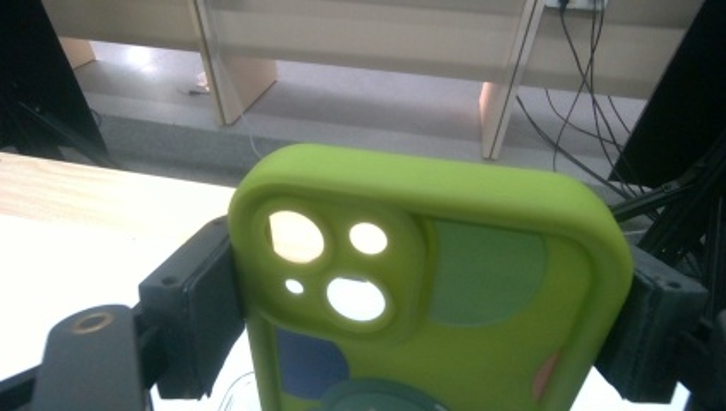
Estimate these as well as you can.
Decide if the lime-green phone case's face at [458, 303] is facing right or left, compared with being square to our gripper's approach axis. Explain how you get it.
Normal (right, down, forward): [-0.19, 0.39, -0.90]
Fingers: [-0.01, -0.31, 0.95]
Result: Left
